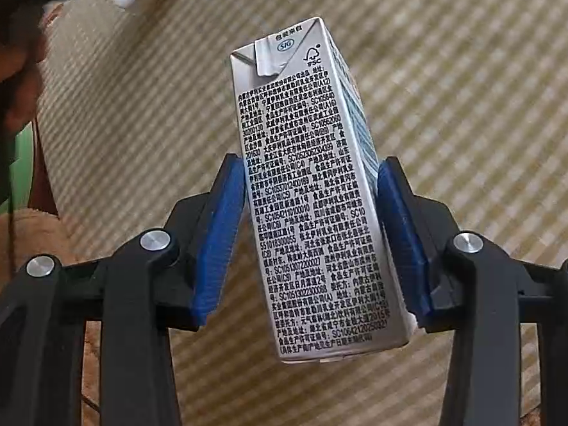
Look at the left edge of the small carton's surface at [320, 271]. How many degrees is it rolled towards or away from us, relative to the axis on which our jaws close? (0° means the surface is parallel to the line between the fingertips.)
Away from us by 24°

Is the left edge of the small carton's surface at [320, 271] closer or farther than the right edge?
Farther

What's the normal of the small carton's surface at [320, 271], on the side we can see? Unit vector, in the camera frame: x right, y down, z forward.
[-0.46, -0.17, -0.87]

